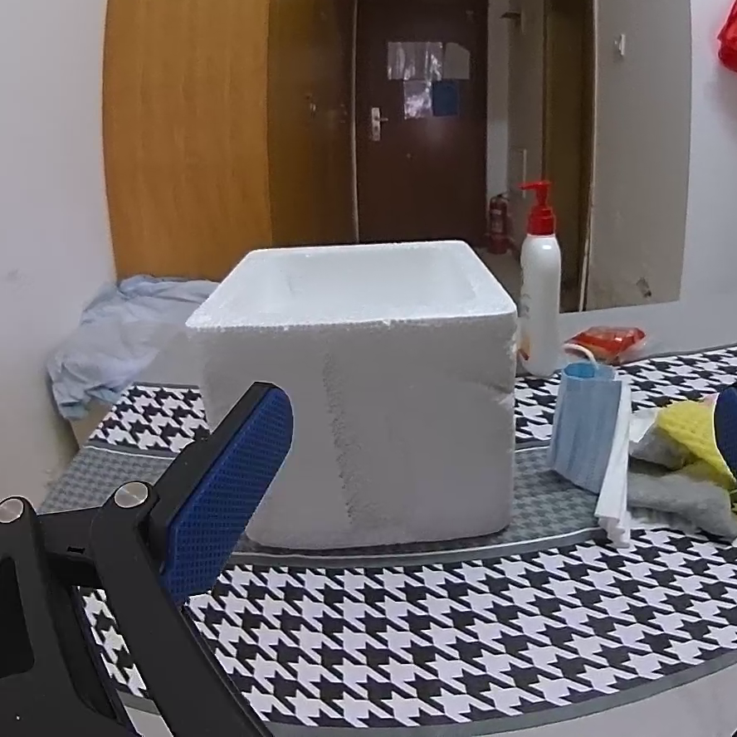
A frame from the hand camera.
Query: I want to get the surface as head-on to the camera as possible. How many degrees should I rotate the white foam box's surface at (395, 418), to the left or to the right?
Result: turn it to the left by 4°
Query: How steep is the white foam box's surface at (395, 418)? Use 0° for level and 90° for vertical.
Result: 89°
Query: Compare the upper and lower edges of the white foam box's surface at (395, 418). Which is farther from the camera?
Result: the lower edge
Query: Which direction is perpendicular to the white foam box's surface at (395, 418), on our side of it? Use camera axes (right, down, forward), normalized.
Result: x=0.01, y=0.45, z=-0.89
